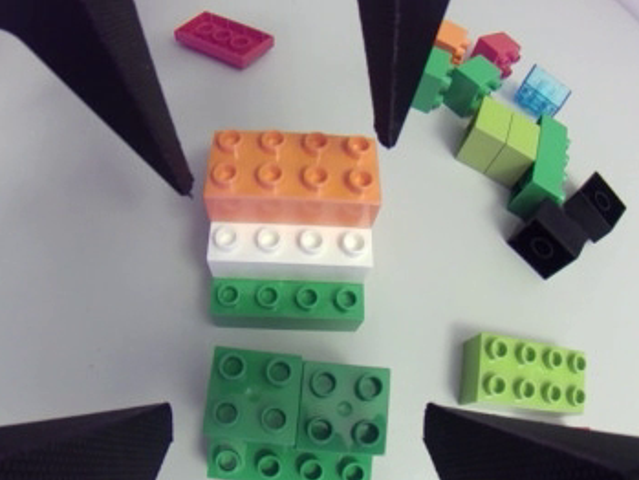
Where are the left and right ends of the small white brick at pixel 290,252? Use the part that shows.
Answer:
208,249 and 373,256
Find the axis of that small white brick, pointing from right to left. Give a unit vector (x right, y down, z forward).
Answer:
[-1.00, -0.05, -0.08]
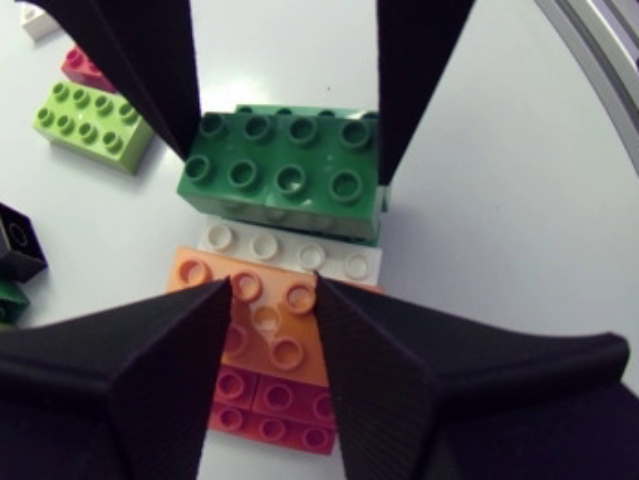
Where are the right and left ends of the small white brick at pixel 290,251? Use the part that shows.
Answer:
380,269 and 201,231
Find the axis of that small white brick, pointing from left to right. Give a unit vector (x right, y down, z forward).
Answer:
[0.98, 0.20, -0.01]
